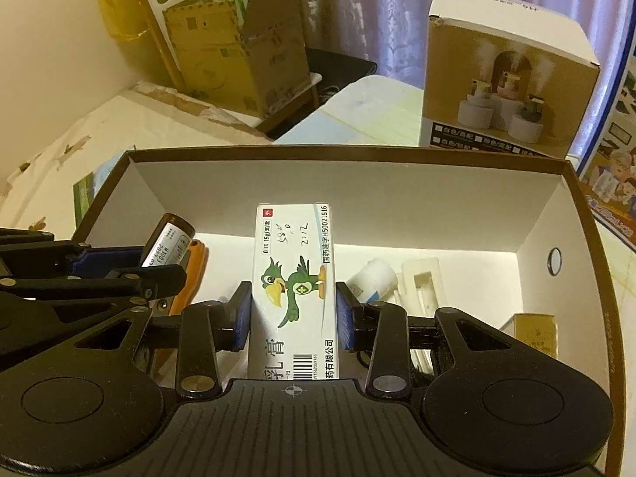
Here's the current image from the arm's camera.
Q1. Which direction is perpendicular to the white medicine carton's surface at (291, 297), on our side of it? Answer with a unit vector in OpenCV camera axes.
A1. (0.00, -0.43, -0.90)

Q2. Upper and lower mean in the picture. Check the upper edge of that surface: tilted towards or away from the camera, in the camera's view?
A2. Away

